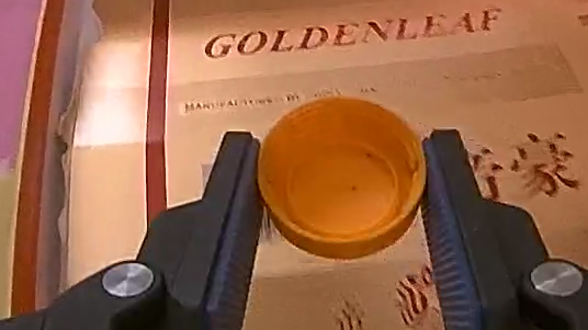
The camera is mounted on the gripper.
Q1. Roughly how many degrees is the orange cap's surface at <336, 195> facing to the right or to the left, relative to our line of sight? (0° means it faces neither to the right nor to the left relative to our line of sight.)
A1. 0 degrees.

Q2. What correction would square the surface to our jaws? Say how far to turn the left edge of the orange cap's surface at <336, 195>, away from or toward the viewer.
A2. 0 degrees.

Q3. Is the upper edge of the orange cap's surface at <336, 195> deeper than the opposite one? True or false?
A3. True.

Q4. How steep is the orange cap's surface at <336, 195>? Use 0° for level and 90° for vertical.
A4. 8 degrees.

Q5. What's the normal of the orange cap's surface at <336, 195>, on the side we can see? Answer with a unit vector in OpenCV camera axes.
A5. [-0.05, -0.36, -0.93]

